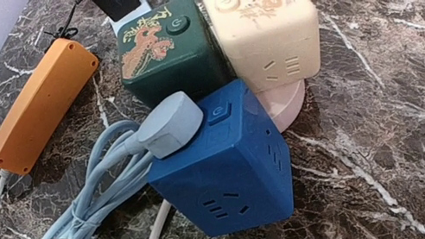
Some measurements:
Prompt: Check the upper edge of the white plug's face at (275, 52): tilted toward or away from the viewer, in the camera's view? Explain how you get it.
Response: Normal (right, down, forward): [0.20, 0.78, -0.60]
Result: toward the viewer

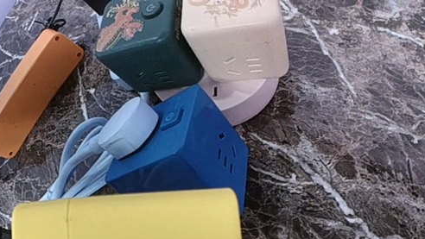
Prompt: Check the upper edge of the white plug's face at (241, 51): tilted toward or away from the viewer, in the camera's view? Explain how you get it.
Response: Normal (right, down, forward): [0.08, 0.87, -0.49]
Result: toward the viewer

